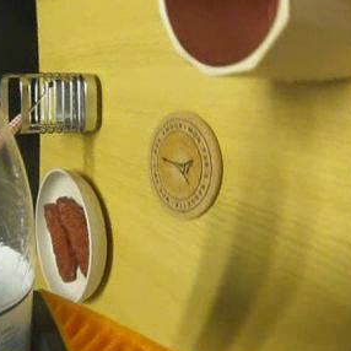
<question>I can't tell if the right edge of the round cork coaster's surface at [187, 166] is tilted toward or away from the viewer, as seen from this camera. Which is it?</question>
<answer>Toward</answer>
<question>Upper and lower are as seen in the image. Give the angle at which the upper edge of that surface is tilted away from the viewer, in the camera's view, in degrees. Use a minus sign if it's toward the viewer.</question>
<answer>4</answer>
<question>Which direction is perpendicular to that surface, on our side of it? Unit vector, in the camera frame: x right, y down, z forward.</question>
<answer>x=-0.79, y=-0.04, z=-0.62</answer>
